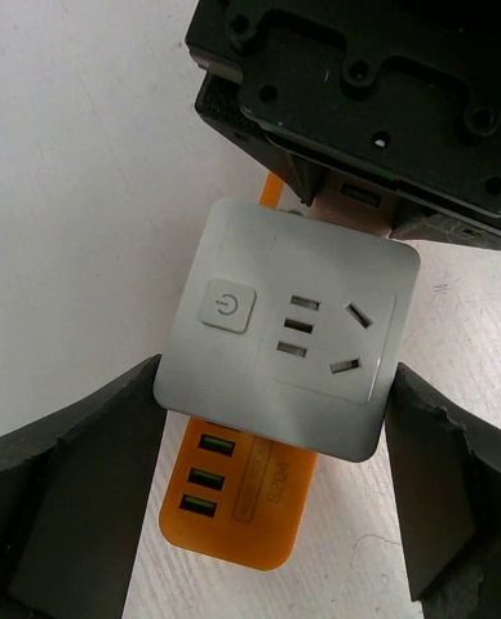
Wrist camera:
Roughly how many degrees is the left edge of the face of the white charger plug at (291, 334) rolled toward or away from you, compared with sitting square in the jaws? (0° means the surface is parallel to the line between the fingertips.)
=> 2° toward
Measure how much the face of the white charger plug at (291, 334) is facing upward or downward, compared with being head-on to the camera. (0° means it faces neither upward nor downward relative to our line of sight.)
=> 9° up
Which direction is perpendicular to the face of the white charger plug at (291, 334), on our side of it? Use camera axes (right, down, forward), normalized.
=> (-0.06, -0.20, -0.98)
